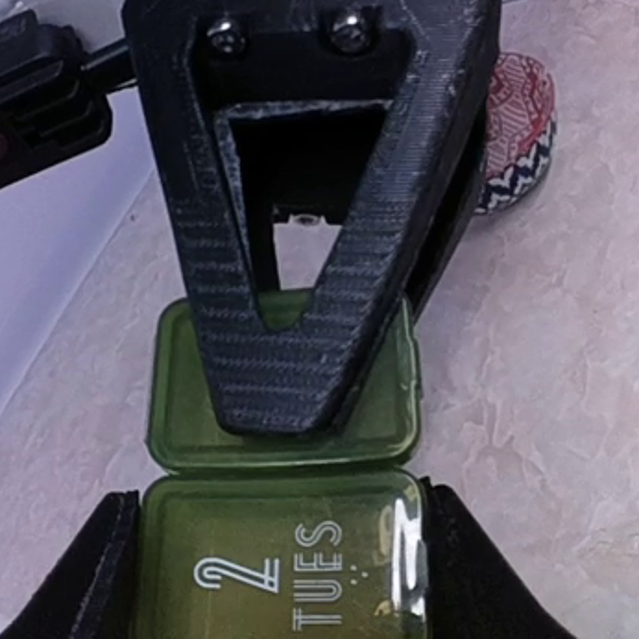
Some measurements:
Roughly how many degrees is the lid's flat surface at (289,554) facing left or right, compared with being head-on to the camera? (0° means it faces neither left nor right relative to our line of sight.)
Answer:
11 degrees left
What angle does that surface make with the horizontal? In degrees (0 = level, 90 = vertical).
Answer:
30 degrees
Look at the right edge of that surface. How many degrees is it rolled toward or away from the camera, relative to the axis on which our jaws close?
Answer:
11 degrees toward
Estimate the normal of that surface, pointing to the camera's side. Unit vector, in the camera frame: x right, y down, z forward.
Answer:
x=-0.15, y=-0.38, z=-0.91
